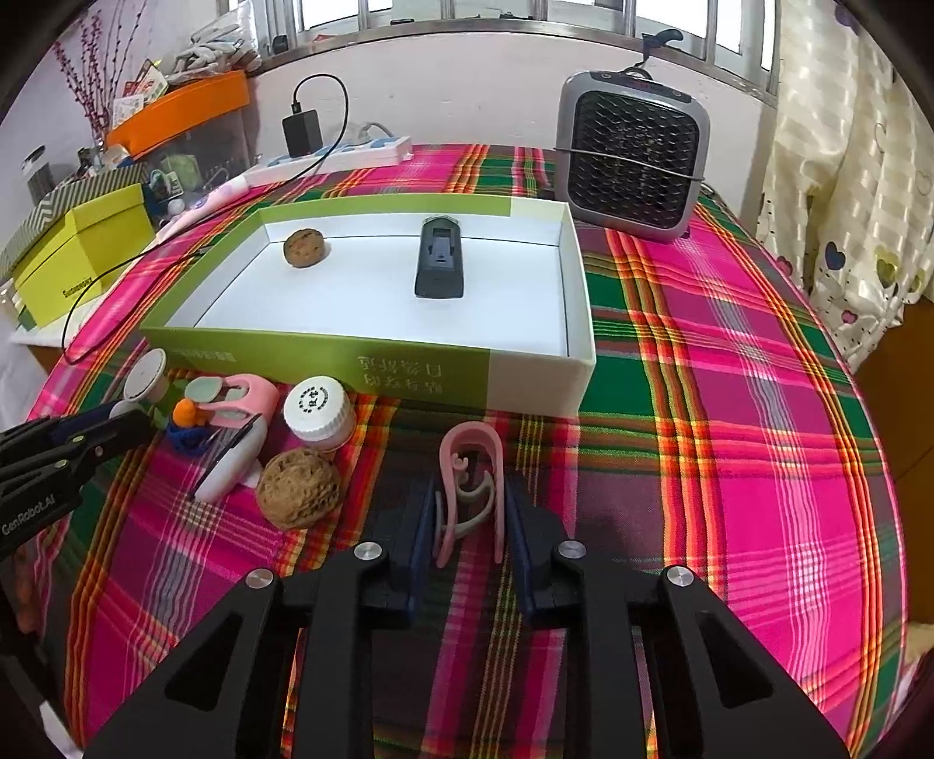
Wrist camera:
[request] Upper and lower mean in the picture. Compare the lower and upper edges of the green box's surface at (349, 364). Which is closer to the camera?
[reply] The upper edge.
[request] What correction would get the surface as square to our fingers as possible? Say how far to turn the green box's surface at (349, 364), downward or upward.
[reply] Turn it 37 degrees upward.
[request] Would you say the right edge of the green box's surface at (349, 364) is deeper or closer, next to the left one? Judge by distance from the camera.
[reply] Closer.
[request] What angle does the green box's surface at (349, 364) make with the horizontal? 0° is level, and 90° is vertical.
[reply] 90 degrees.
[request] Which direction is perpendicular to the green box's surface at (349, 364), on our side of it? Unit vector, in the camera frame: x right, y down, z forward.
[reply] (-0.16, 0.76, -0.64)
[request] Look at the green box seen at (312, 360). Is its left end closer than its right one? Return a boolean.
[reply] False
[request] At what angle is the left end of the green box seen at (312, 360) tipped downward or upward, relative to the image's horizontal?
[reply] 6 degrees upward.
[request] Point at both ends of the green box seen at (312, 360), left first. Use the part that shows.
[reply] (138, 343) and (490, 380)
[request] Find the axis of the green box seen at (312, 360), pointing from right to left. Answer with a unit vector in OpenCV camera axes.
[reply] (-0.99, -0.12, 0.10)
